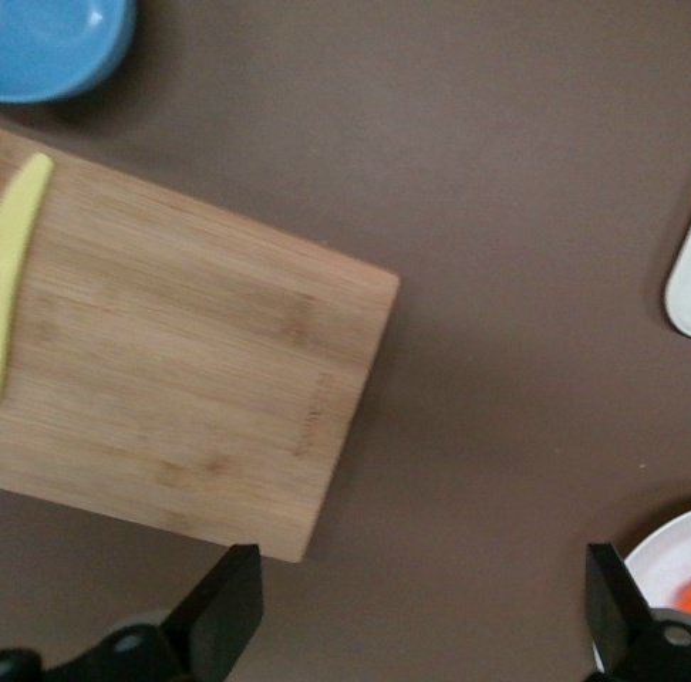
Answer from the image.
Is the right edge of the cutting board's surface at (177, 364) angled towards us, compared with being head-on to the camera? Yes
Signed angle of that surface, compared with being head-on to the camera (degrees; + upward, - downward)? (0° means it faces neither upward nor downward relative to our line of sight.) -16
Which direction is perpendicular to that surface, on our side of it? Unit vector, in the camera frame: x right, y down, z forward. x=-0.08, y=0.22, z=-0.97
